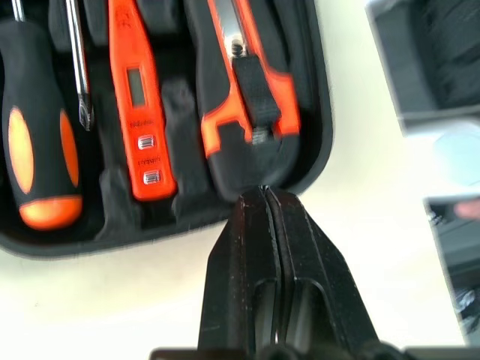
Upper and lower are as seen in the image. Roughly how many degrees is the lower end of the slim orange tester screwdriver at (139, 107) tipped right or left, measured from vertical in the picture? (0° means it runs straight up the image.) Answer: 8 degrees right
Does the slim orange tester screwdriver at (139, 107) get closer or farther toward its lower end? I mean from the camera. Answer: closer
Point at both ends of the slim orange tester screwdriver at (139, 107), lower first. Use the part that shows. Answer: (152, 200) and (124, 0)
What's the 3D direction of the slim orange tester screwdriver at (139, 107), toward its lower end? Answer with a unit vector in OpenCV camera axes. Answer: (0.17, 0.98, -0.09)
